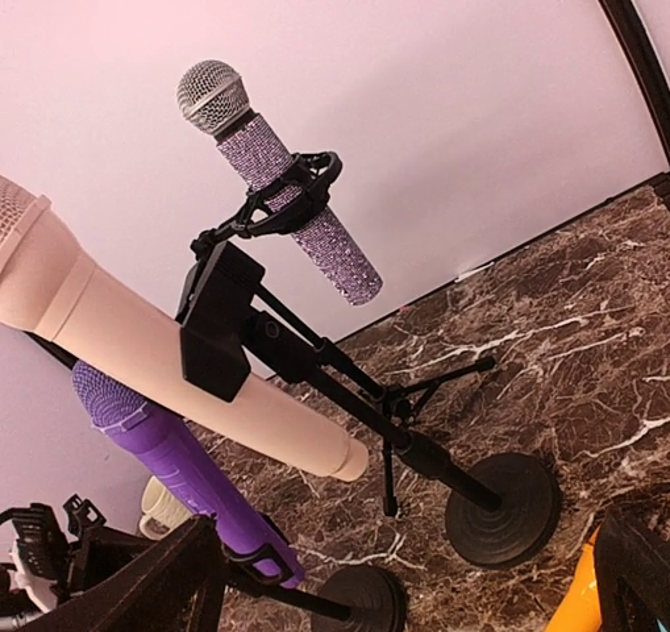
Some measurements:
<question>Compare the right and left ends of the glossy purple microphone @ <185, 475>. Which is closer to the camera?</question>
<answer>The left end</answer>
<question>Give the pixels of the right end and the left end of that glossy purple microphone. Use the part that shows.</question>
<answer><306, 574> and <77, 362></answer>
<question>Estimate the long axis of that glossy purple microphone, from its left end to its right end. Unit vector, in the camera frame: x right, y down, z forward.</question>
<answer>(0.39, 0.75, 0.53)</answer>
